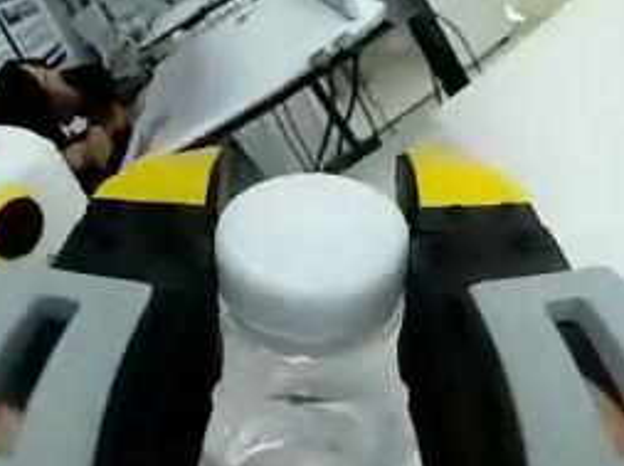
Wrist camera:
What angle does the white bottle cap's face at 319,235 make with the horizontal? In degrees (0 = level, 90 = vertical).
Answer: 34°
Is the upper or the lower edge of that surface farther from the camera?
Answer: Upper
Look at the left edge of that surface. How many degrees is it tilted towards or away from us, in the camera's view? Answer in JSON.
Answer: {"direction": "towards", "degrees": 2}
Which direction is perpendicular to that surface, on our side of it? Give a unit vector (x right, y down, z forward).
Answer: (0.02, -0.55, -0.83)
